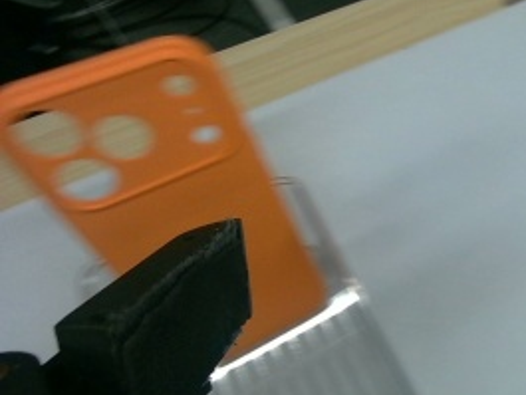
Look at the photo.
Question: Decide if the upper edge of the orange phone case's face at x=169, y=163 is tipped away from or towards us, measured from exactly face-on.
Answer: towards us

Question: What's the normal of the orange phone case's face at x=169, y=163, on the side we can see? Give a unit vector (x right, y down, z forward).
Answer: (0.20, 0.46, -0.87)

